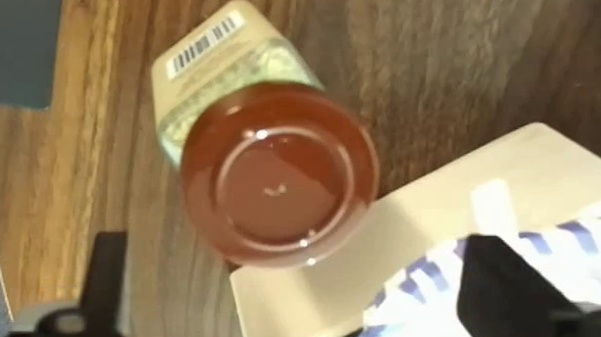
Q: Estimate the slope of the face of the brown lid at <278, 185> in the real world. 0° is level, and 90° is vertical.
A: 2°
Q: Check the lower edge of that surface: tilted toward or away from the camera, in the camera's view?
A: away
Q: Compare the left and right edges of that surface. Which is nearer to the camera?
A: left
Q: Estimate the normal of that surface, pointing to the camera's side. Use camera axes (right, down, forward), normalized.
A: (0.23, 0.42, -0.88)
